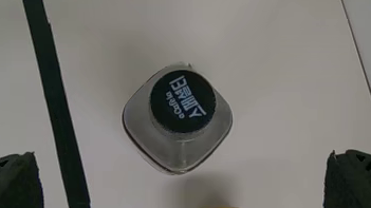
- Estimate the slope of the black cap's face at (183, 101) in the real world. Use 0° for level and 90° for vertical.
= 0 deg
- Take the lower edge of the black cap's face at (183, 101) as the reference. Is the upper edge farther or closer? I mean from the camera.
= Farther
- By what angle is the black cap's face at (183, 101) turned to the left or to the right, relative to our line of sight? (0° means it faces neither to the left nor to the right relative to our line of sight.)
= Right by 4 deg
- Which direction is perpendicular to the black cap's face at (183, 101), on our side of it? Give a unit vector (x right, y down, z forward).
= x=0.07, y=-0.22, z=-0.97
